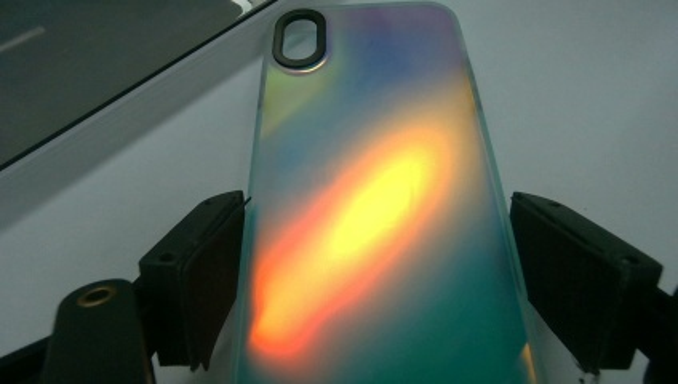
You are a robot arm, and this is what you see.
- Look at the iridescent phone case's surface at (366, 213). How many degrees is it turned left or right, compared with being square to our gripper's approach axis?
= Left by 1 degree.
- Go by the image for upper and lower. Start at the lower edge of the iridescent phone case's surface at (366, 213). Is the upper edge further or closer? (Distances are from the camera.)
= Further.
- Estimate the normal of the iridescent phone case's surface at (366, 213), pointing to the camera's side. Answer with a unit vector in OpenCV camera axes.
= [-0.01, -0.43, -0.90]
